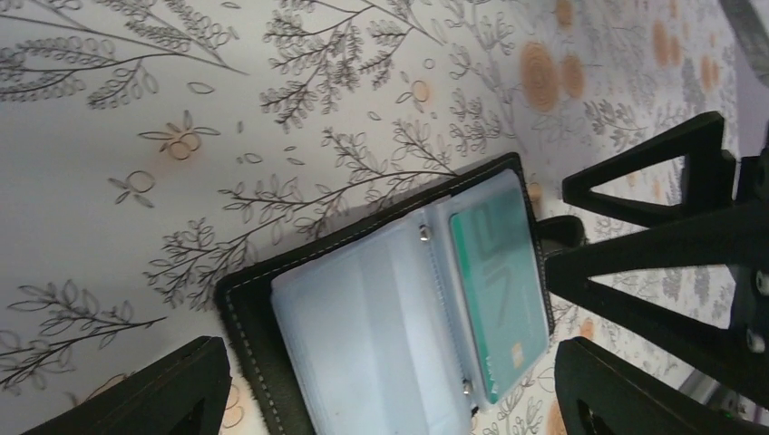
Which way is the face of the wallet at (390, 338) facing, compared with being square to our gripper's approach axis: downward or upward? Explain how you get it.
Normal (right, down, forward): [0.61, -0.02, -0.80]
Fingers: [0.02, -0.42, 0.91]
Result: Up.
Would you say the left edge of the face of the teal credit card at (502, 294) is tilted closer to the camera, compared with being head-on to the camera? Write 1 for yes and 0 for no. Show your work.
Normal (right, down, forward): [0.64, -0.03, -0.77]
Result: 1
